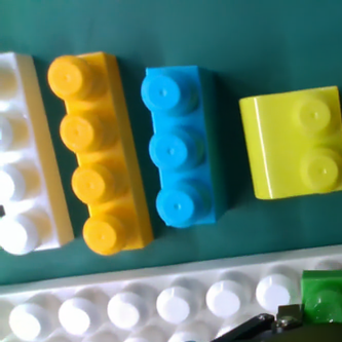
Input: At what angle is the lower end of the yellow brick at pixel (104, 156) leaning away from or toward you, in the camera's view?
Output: Away by 4°
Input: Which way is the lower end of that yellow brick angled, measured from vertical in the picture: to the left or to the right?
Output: Right
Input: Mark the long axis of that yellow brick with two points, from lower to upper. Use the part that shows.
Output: (126, 251) and (80, 54)
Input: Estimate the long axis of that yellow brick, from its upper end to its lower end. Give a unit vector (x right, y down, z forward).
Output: (0.19, 0.98, 0.11)
